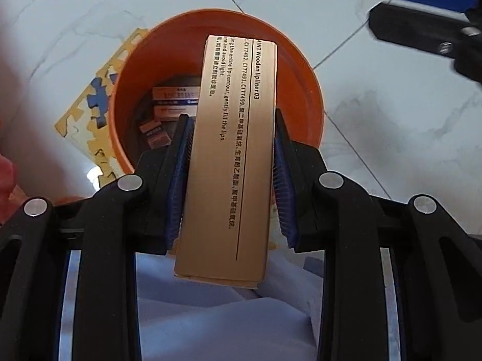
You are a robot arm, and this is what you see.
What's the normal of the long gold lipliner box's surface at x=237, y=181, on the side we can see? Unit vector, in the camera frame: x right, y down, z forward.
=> (0.08, -0.13, -0.99)
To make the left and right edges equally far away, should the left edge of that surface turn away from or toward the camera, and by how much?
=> Turn it away from the camera by 4 degrees
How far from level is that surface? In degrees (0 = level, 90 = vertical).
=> 12 degrees
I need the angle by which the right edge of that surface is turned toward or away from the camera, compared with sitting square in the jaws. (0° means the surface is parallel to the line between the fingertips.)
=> Away by 1 degree
